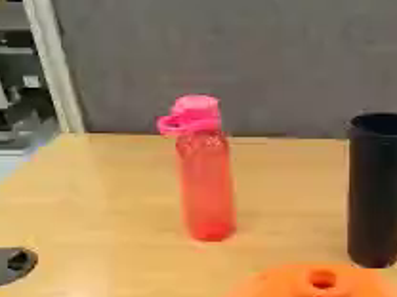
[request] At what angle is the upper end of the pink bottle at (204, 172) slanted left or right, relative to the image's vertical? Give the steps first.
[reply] Ends: upper (196, 95); lower (212, 241)
Result: 6° left
